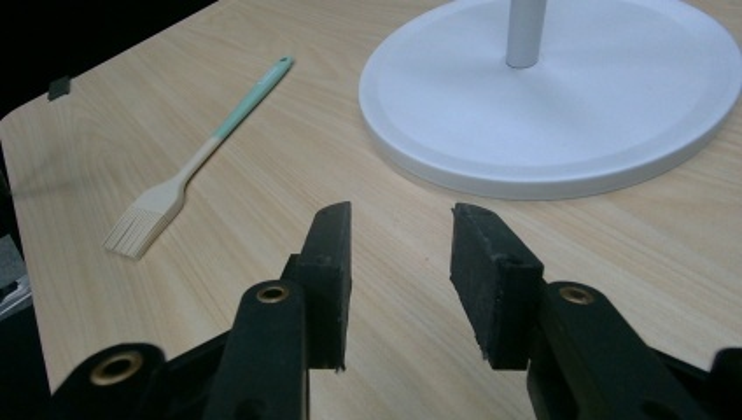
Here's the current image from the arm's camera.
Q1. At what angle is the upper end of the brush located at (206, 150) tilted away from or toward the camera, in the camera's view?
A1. 28° away from the camera

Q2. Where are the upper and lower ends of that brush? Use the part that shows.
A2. (289, 56) and (116, 254)

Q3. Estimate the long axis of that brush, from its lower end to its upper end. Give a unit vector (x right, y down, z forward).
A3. (0.38, -0.77, 0.52)

